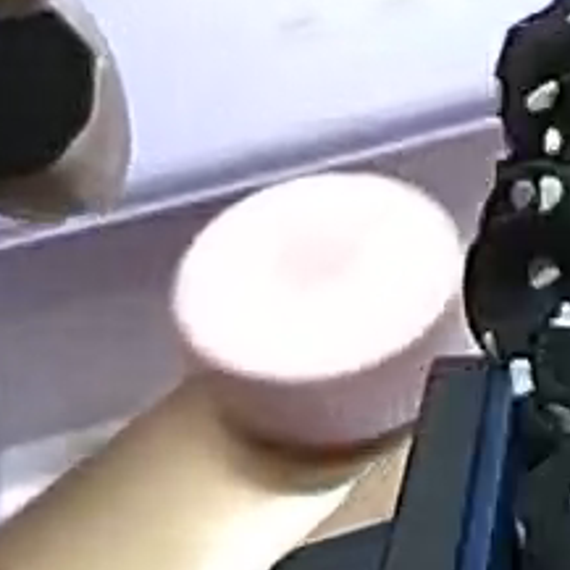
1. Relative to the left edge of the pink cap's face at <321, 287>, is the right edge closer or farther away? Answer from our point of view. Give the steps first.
Normal (right, down, forward): (-0.22, -0.65, -0.73)
Result: Closer.
